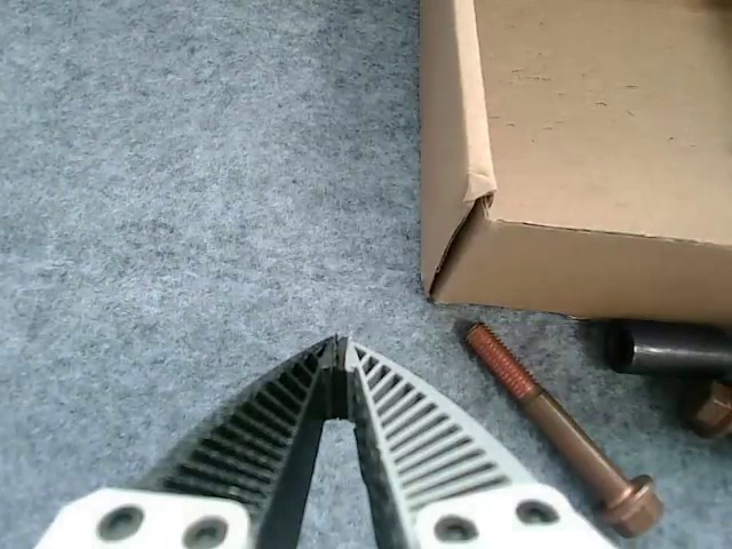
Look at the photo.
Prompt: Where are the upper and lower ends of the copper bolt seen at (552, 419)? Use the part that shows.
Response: (470, 328) and (649, 528)

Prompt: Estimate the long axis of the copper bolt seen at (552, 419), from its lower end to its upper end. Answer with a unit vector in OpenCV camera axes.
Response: (-0.59, -0.71, 0.37)

